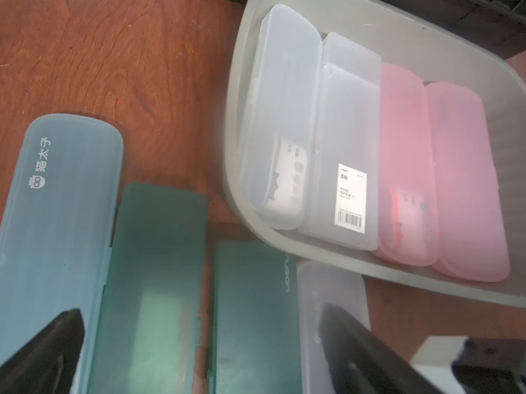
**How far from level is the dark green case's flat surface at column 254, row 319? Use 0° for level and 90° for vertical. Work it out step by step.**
Normal (right, down, forward): [0.41, -0.18, -0.89]
Up: [0.42, -0.18, -0.89]
Result: 1 deg

